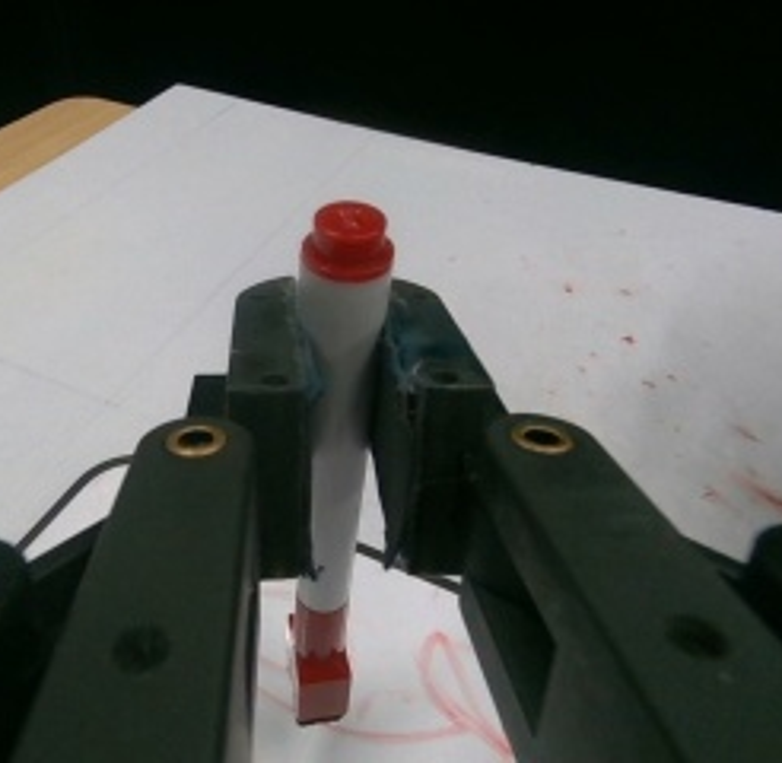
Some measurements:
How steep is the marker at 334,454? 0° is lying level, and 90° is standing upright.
75°
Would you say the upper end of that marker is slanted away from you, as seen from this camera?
no
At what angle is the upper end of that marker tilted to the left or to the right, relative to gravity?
1° left
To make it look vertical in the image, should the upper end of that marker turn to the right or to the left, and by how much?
turn it 4° left
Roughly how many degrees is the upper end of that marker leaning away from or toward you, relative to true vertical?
15° away
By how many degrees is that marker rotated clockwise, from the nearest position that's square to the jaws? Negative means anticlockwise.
2
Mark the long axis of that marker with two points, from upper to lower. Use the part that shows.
353,201 and 314,724
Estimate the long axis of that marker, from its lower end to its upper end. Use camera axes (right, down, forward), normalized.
(0.10, -0.88, -0.46)
